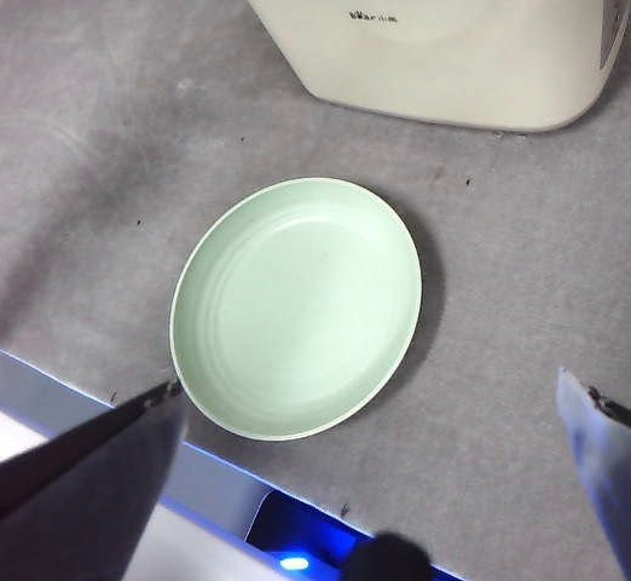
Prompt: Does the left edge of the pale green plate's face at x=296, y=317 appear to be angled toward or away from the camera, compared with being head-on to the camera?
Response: Away.

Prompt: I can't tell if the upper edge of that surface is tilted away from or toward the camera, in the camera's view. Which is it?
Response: Away.

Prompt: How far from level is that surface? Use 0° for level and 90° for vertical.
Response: 1 degree.

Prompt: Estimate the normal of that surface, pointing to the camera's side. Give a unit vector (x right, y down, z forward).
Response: [-0.41, -0.30, -0.86]

